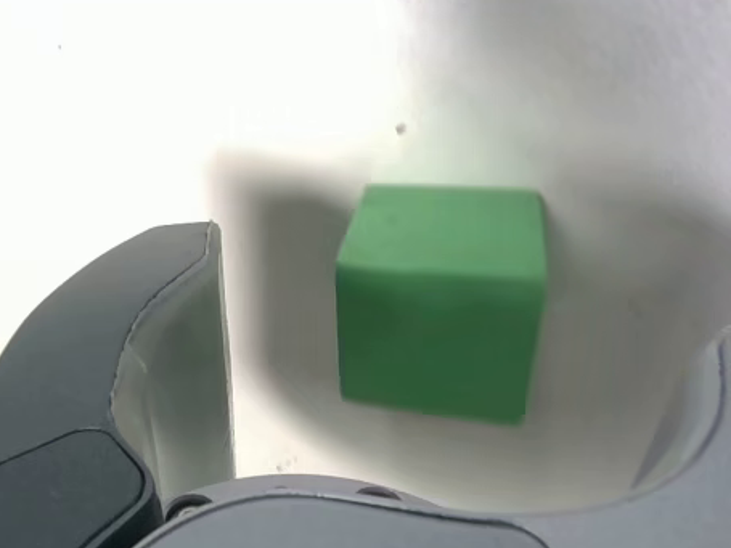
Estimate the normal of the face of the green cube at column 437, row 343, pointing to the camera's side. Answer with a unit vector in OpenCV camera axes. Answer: x=-0.16, y=0.49, z=-0.86
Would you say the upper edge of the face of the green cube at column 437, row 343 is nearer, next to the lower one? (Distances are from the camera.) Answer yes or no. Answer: yes
